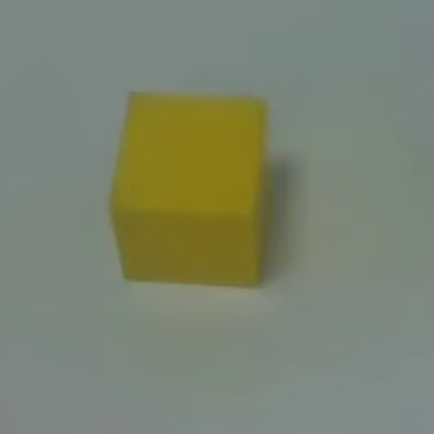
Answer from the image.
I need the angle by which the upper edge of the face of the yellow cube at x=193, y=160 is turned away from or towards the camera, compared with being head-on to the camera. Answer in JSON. {"direction": "away", "degrees": 33}
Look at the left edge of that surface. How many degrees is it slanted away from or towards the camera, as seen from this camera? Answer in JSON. {"direction": "away", "degrees": 3}
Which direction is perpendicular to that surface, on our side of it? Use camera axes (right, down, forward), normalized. [-0.03, -0.51, -0.86]
